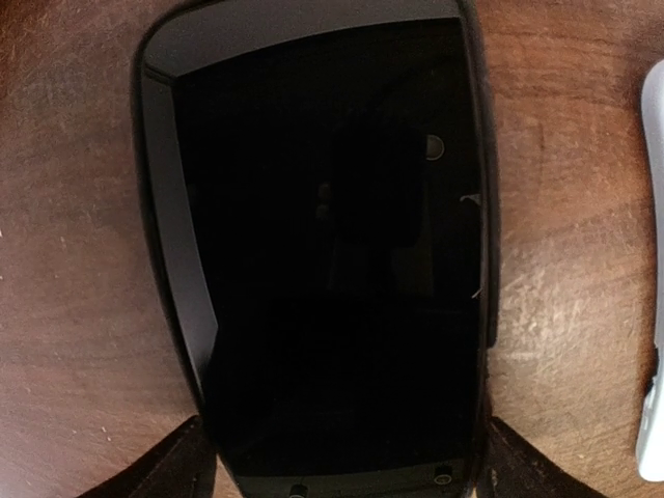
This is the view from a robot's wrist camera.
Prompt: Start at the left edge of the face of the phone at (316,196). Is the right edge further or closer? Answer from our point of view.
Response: closer

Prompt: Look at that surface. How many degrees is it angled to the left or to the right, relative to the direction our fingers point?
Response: 6° to the left

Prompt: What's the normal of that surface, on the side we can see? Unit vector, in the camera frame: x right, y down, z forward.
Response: x=-0.14, y=0.23, z=-0.96

